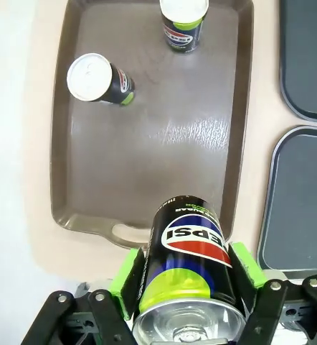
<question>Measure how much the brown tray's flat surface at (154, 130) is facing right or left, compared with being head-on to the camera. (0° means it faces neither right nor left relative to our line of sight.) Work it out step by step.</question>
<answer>Normal (right, down, forward): (-0.12, 0.19, -0.97)
Result: 8° left</answer>
